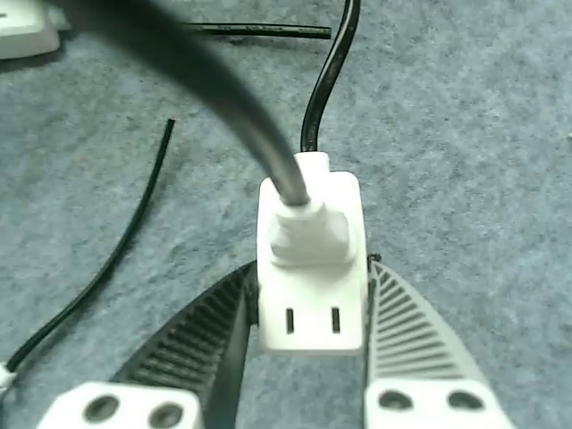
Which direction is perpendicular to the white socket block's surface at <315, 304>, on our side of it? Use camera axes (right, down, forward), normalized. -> x=-0.14, y=-0.13, z=-0.98
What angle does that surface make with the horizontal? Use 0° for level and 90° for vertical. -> 7°.
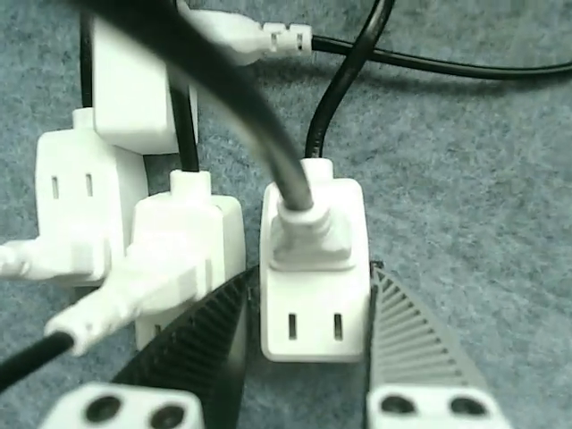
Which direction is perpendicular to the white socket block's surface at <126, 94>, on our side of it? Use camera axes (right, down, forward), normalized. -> x=-0.12, y=0.03, z=-0.99
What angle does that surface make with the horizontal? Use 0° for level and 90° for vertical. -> 5°.
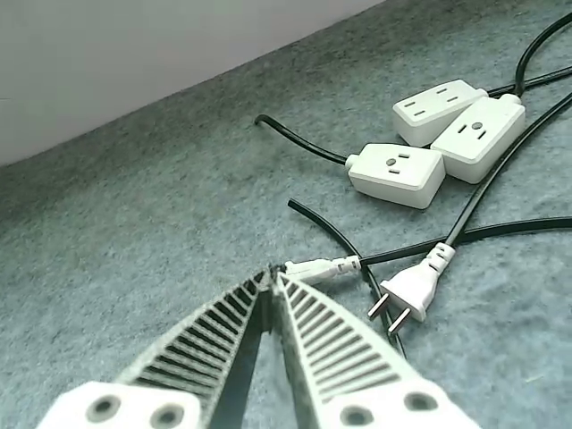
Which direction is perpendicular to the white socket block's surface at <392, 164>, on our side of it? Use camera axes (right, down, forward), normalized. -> x=-0.43, y=-0.60, z=-0.67
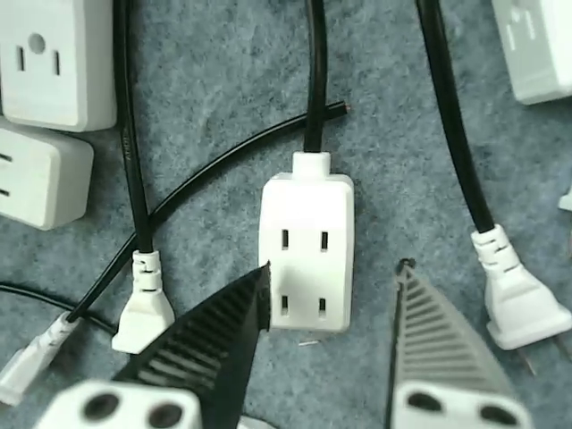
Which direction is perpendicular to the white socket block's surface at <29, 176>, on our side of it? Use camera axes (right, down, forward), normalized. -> x=-0.16, y=0.23, z=-0.96
